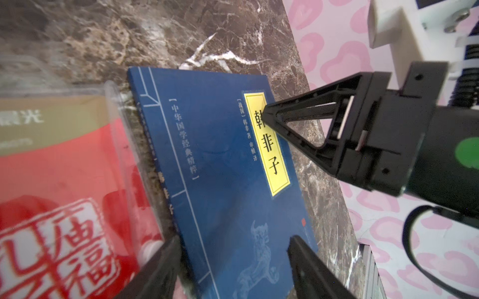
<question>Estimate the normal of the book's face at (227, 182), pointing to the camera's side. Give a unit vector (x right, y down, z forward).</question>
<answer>x=0.67, y=-0.18, z=-0.72</answer>
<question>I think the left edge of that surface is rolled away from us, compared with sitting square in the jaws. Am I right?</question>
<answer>nope</answer>
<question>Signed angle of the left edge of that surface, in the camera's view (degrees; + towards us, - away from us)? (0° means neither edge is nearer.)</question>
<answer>38</answer>
